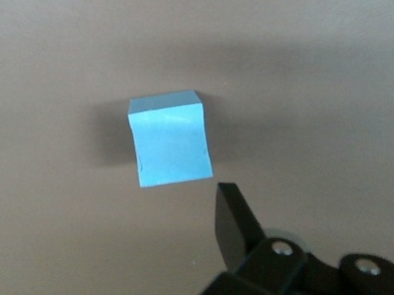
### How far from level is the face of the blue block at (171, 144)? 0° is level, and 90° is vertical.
6 degrees

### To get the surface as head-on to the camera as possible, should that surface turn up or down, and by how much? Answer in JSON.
{"turn": "up", "degrees": 11}

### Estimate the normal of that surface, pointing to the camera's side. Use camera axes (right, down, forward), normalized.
[0.19, 0.20, -0.96]

